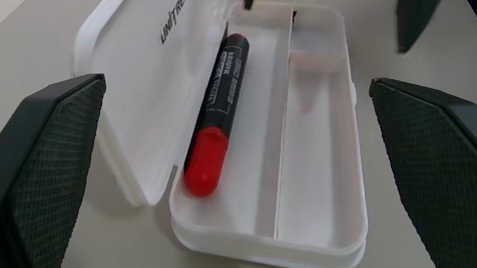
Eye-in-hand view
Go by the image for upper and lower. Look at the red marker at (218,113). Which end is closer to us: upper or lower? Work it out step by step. Ends: upper (237,33); lower (198,195)
Axis, lower to upper (right, down, forward): [0.14, -0.75, 0.64]
Result: The lower end.
